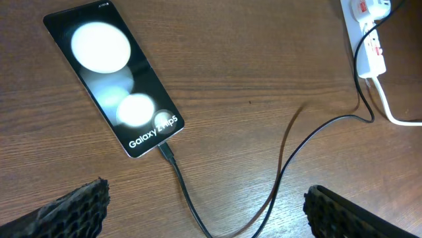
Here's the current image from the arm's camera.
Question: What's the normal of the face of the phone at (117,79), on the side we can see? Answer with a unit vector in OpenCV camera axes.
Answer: [0.41, -0.14, -0.90]

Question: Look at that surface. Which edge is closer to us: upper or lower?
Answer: Lower.

